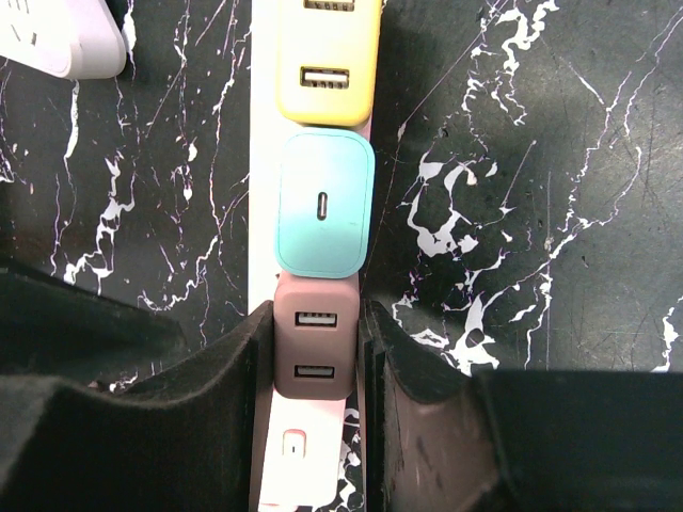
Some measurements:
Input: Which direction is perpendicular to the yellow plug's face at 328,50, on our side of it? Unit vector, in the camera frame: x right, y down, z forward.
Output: (0.04, 0.25, -0.97)
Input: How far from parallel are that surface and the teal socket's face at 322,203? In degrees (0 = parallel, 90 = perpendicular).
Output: 1 degree
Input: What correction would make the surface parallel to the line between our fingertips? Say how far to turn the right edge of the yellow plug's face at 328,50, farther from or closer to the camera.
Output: turn it 1 degree closer to the camera
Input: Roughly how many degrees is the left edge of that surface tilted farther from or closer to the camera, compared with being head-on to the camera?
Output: 1 degree closer
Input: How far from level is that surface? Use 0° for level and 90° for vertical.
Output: 27 degrees
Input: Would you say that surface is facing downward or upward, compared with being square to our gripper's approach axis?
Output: up
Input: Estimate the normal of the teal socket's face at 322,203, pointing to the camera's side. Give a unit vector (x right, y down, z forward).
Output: (0.04, 0.28, -0.96)
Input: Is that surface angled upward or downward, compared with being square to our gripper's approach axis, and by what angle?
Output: 34 degrees up
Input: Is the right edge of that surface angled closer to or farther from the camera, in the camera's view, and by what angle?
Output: 0 degrees
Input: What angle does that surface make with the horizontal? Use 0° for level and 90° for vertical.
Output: 26 degrees
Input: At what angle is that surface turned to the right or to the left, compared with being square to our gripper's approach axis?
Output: 1 degree right
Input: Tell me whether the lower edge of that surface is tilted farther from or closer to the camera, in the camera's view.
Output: farther
